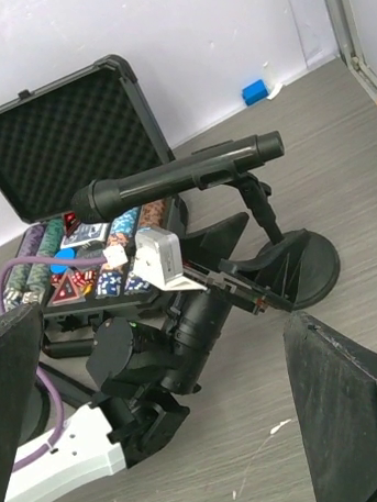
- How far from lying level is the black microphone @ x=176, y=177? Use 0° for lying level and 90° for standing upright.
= 4 degrees
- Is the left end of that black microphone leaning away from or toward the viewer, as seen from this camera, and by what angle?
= away from the viewer by 19 degrees
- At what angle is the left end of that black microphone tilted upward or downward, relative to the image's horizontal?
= downward by 17 degrees
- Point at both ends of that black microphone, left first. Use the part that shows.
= x=72, y=210 and x=283, y=144
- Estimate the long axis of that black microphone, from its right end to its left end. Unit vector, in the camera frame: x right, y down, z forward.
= (-0.92, 0.23, 0.33)
